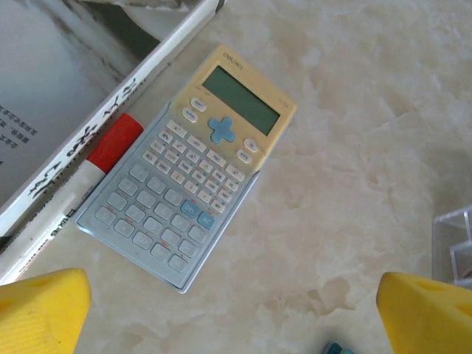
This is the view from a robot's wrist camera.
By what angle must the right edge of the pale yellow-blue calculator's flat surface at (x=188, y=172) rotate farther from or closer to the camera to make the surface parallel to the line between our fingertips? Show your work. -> Normal (right, down, forward): [0.34, -0.19, -0.92]
Line between the fingertips: [1.00, 0.01, 0.01]
Result: turn it closer to the camera by 19 degrees
